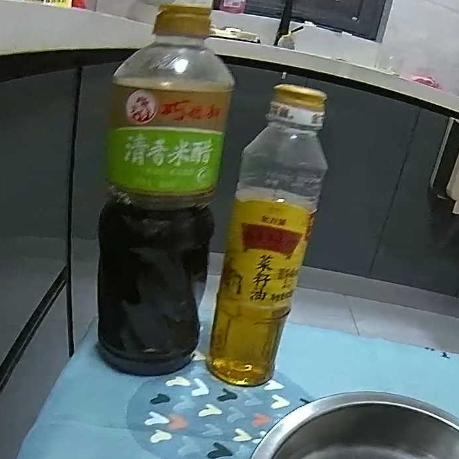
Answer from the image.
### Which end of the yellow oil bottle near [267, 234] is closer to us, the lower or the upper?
upper

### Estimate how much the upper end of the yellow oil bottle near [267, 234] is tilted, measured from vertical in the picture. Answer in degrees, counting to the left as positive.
-14

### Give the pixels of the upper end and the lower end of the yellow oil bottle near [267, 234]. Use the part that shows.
[305, 87] and [232, 384]

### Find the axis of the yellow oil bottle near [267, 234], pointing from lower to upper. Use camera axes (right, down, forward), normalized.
x=0.19, y=-0.94, z=-0.29

